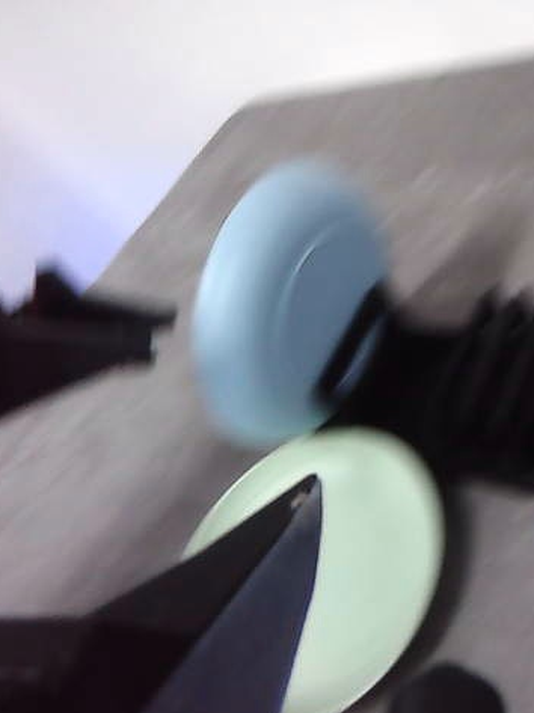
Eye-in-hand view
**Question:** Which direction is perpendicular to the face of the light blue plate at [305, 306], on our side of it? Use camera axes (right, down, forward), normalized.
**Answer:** (0.77, 0.29, -0.57)

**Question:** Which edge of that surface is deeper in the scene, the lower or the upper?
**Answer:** lower

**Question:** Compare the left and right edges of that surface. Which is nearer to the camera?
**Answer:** left

